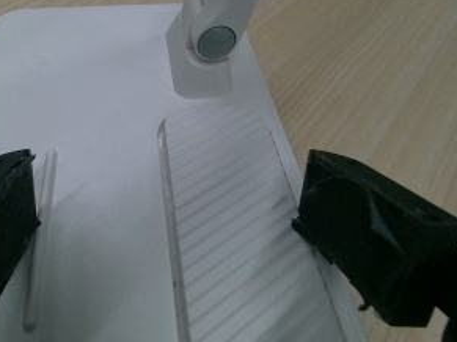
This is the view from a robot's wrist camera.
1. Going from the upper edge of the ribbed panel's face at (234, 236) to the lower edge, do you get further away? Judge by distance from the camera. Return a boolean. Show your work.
Normal (right, down, forward): (0.23, -0.56, -0.79)
Result: False
